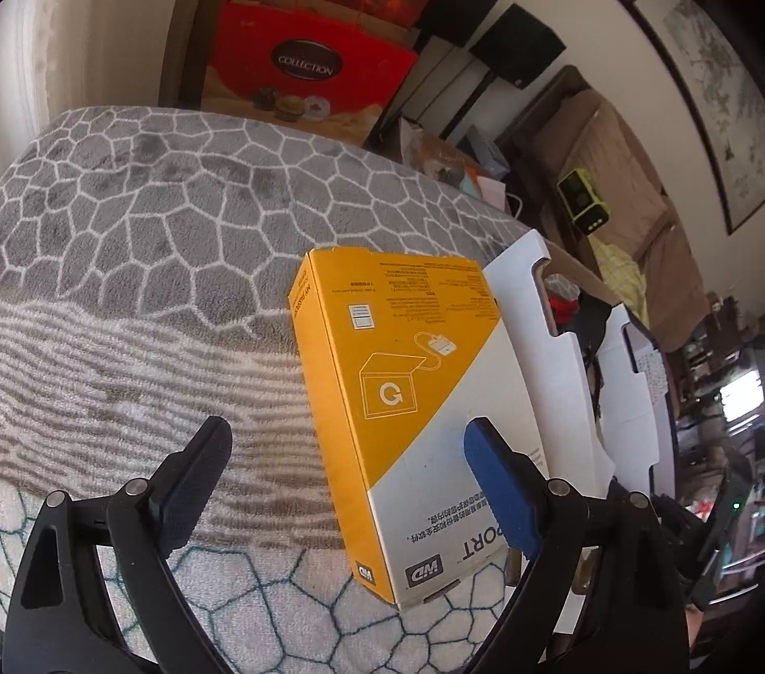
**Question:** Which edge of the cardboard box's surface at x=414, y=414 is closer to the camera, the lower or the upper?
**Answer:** The lower edge

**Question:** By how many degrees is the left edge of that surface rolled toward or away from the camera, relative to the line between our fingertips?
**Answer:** Toward the camera by 19°

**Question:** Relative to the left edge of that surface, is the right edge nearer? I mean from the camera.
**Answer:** No

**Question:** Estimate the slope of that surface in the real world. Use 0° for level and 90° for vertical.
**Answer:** 2°

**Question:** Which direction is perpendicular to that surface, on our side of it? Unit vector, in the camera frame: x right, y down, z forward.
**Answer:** [0.44, -0.40, -0.81]

